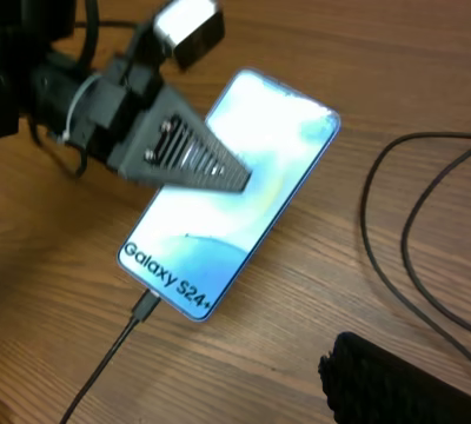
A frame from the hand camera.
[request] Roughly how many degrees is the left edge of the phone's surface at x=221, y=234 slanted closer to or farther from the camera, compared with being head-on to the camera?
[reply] farther from the camera by 3 deg
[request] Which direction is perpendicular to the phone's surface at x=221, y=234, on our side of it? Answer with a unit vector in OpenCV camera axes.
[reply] [-0.01, -0.02, -1.00]
